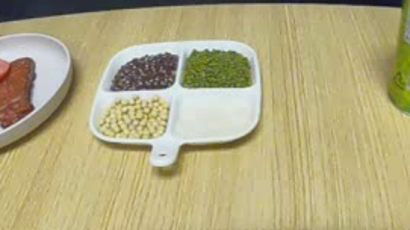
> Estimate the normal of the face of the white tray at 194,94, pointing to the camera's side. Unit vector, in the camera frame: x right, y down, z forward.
(-0.12, -0.72, -0.68)
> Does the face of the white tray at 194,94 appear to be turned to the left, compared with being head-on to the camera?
Yes.
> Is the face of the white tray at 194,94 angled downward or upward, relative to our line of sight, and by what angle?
49 degrees up.
